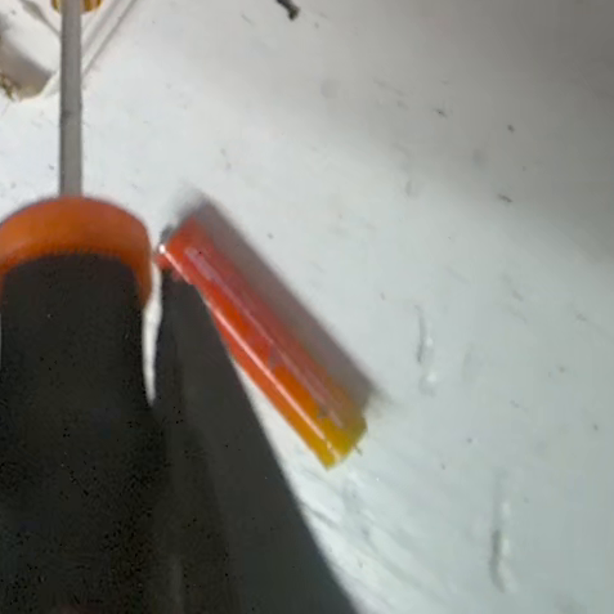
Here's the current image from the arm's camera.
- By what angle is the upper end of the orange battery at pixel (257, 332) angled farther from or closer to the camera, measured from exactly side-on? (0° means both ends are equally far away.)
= 4° farther.
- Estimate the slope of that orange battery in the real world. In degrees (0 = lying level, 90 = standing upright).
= 10°.
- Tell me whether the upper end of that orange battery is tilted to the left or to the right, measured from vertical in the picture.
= Left.
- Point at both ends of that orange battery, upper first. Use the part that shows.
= (176, 226) and (349, 452)
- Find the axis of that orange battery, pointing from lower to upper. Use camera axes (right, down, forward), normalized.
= [-0.68, -0.73, 0.06]
